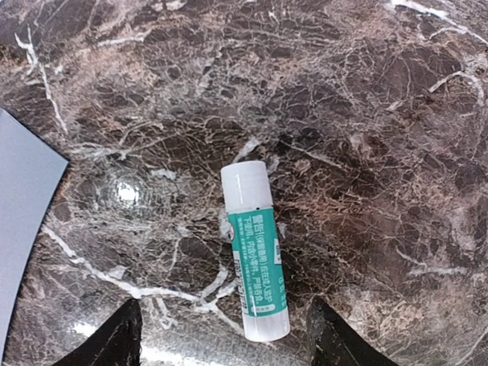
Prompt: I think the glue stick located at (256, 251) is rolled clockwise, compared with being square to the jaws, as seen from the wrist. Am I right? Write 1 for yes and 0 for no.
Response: 0

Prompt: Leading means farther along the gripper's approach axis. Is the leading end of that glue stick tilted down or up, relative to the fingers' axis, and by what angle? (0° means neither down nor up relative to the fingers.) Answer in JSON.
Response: {"direction": "up", "degrees": 54}

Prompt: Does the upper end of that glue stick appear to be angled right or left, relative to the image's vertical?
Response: left

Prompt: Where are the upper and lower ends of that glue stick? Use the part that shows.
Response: (241, 162) and (270, 341)

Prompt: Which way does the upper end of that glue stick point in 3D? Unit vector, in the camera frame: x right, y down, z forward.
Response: [-0.18, -0.98, 0.13]

